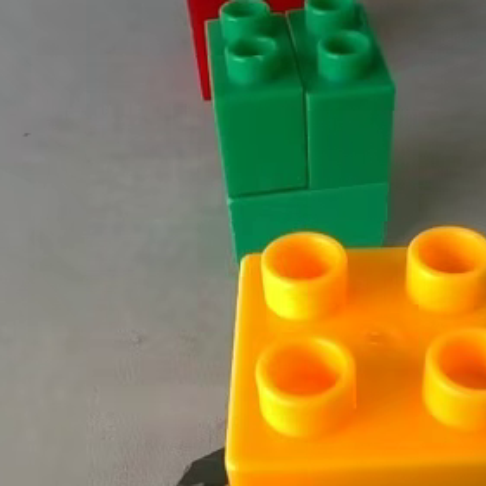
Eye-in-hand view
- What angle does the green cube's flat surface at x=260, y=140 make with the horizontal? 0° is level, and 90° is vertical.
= 88 degrees
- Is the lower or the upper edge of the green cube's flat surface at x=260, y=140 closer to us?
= upper
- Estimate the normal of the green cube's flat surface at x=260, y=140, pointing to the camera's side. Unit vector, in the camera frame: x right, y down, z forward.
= x=0.00, y=0.65, z=-0.76
